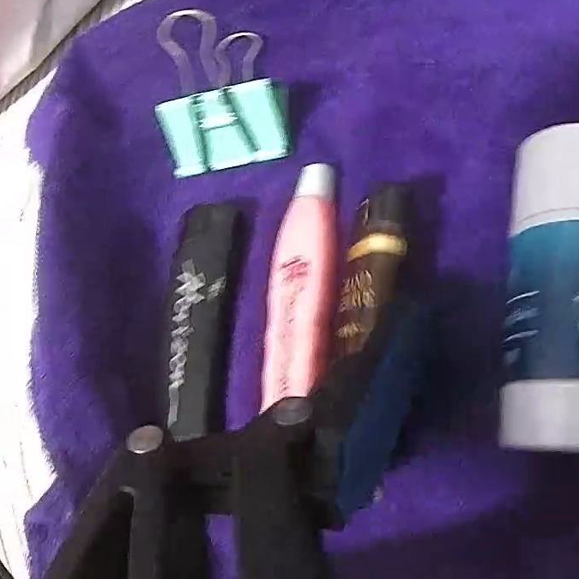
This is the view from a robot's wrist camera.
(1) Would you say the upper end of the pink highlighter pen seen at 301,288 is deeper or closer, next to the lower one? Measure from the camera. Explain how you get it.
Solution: Ends: upper 322,163; lower 289,414
Axis, lower to upper (right, down, forward): x=0.16, y=-0.95, z=0.27
Result: deeper
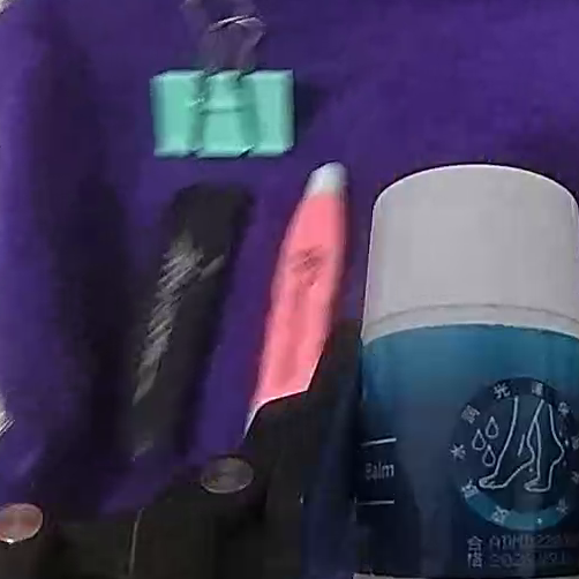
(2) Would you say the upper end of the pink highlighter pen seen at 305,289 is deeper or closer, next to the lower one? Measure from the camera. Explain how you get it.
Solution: Ends: upper 334,163; lower 278,415
Axis, lower to upper (right, down, forward): x=0.21, y=-0.88, z=0.42
Result: deeper
